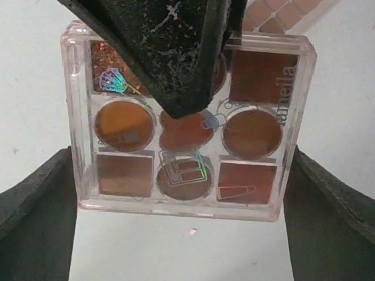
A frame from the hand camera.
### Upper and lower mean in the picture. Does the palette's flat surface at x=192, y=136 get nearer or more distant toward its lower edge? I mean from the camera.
more distant

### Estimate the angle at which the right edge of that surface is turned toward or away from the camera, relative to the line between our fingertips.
toward the camera by 3 degrees

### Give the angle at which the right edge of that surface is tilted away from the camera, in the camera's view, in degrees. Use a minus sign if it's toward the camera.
-2

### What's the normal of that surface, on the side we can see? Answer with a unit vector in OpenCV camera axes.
(-0.04, 0.53, -0.85)

